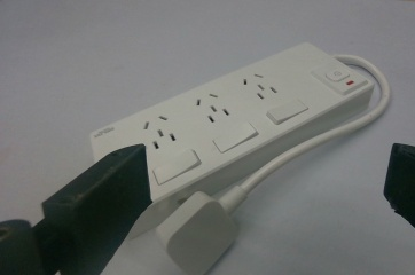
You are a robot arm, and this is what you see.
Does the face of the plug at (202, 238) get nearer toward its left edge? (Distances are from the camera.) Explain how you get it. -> Normal (right, down, forward): (0.48, 0.17, -0.86)
Result: yes
